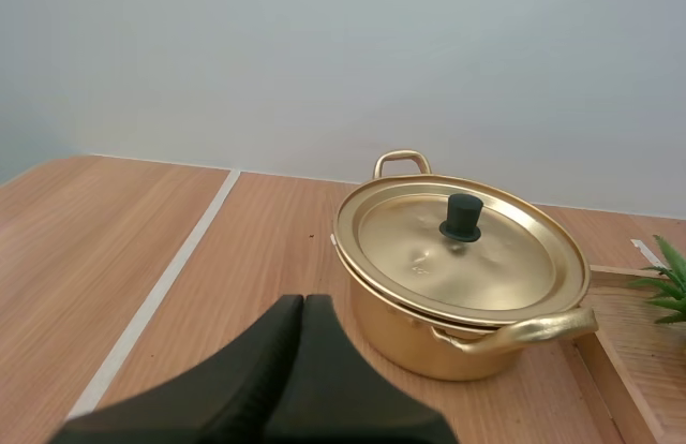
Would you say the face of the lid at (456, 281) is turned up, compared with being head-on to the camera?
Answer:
Yep
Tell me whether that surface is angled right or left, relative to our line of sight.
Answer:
Right
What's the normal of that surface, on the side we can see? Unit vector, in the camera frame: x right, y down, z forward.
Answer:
(0.07, -0.84, -0.54)
